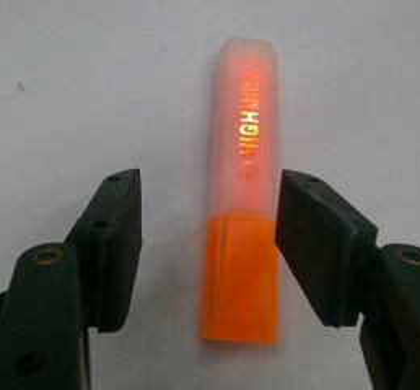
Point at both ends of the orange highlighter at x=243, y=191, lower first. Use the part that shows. x=240, y=342 and x=245, y=39
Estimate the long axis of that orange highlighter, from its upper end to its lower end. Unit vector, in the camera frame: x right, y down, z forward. (-0.05, 0.95, -0.32)
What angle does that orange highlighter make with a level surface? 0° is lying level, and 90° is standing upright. 3 deg
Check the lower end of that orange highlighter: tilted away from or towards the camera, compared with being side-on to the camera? Towards
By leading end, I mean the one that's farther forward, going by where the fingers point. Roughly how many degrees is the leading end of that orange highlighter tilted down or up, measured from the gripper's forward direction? Up by 54 deg
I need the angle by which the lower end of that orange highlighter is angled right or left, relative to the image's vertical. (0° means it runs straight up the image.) Left by 1 deg
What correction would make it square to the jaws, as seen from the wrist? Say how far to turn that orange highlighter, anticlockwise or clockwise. Turn it anticlockwise by 5 deg
